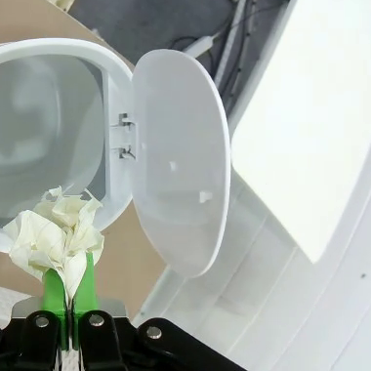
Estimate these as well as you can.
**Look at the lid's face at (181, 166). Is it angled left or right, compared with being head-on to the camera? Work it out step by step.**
Normal (right, down, forward): [-0.88, 0.11, -0.46]
Result: Left

